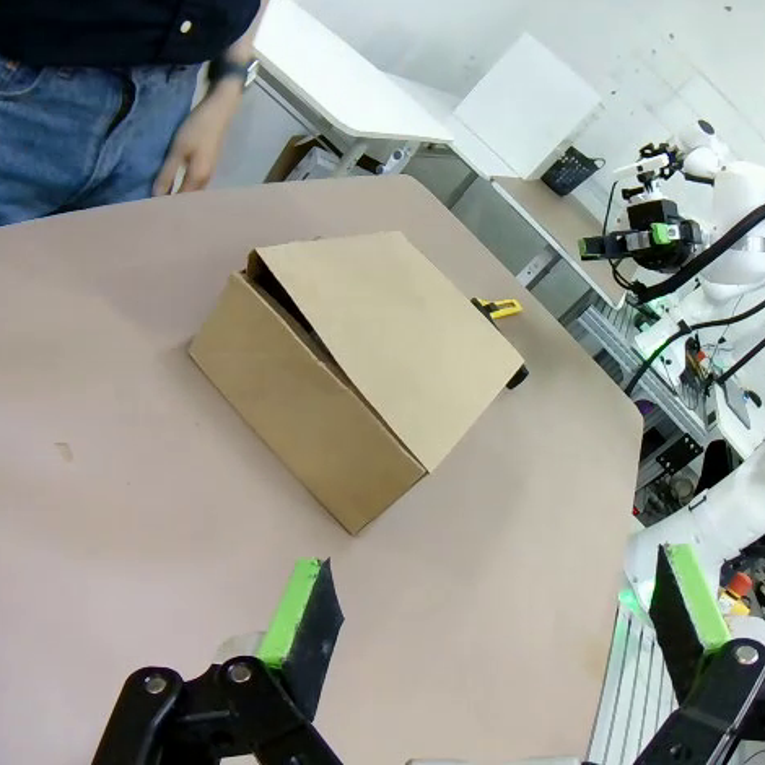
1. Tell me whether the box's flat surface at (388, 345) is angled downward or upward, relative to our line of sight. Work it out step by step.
Normal (right, down, forward): x=0.55, y=-0.63, z=-0.55
Result: Up.
